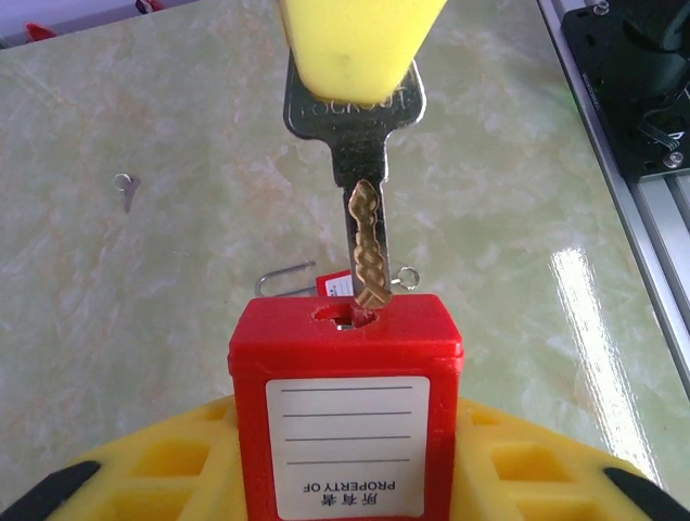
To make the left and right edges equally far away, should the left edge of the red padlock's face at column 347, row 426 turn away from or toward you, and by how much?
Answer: turn it away from me by 1 deg
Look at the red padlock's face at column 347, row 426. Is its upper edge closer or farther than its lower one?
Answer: closer
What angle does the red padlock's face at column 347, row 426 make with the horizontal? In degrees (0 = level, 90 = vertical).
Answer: 39 deg
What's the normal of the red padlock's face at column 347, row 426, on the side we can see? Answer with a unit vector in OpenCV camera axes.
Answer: [0.00, 0.29, -0.96]
